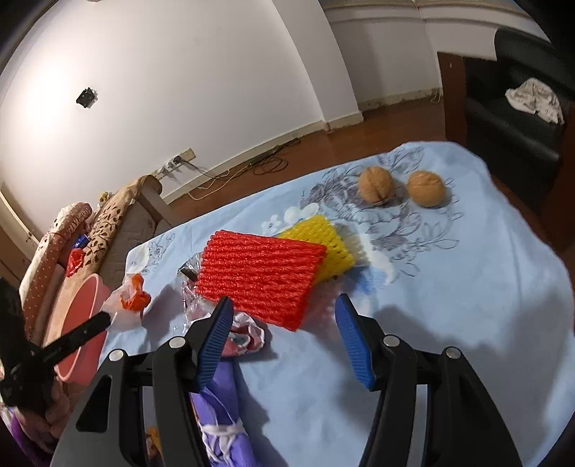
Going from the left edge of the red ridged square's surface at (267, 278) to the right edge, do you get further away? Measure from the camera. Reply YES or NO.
NO

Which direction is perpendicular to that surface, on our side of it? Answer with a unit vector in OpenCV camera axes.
[-0.27, -0.31, -0.91]

